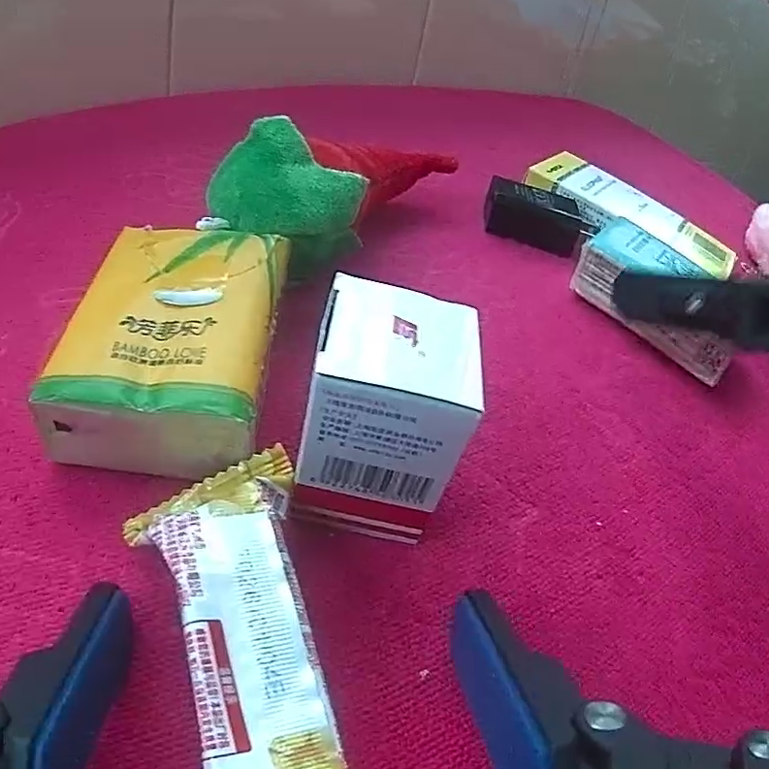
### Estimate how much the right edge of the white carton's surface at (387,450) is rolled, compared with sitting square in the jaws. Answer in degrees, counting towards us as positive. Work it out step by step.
Normal (right, down, forward): x=-0.09, y=0.67, z=-0.74
Line between the fingertips: x=0.99, y=0.01, z=0.17
Result: 12

